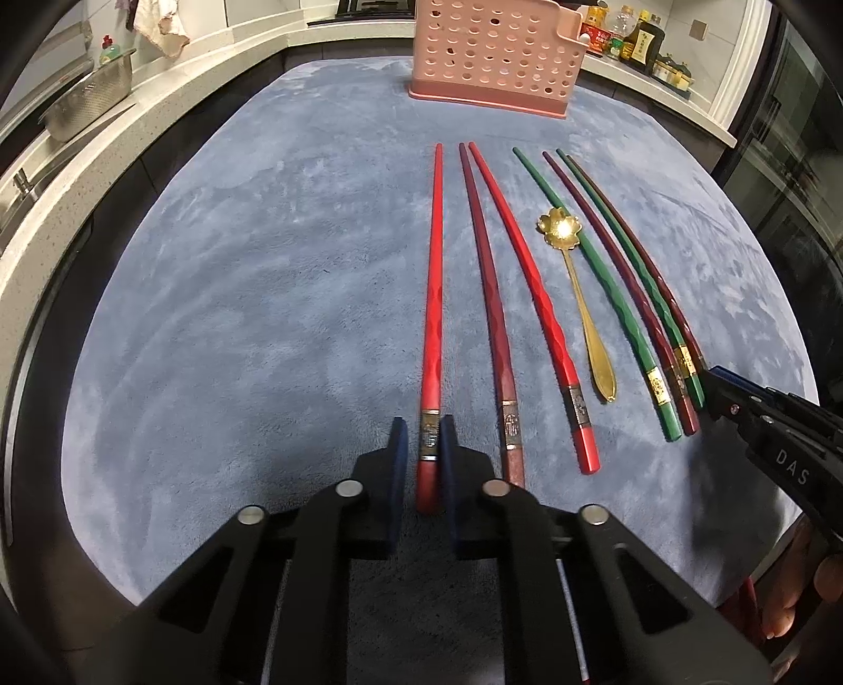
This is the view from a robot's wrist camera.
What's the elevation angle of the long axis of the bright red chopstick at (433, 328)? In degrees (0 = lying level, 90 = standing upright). 0 degrees
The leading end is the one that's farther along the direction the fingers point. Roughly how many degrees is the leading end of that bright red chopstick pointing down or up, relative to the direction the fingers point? up by 48 degrees
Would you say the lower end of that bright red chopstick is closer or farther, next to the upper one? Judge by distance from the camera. closer
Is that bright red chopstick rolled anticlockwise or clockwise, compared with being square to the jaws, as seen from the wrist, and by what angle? clockwise by 4 degrees
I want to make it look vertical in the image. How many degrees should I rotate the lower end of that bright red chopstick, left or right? turn it right by 2 degrees
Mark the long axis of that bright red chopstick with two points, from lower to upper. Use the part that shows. (425, 514) and (439, 143)
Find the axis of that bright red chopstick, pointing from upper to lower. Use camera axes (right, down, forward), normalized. (-0.05, 0.89, -0.46)
